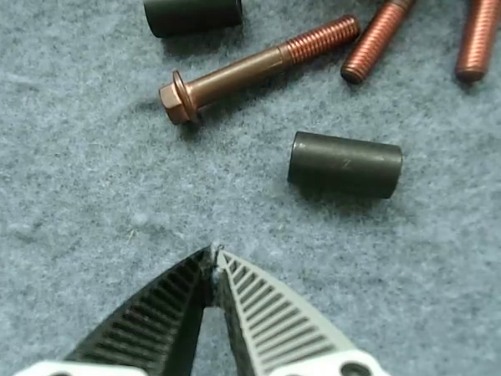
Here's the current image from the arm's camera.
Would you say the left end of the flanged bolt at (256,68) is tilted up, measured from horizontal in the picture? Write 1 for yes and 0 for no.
0
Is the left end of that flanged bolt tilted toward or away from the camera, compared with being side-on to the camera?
toward
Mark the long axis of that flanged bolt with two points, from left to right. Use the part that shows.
(163,107) and (359,24)
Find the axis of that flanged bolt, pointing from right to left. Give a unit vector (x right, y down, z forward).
[-0.92, 0.39, -0.07]
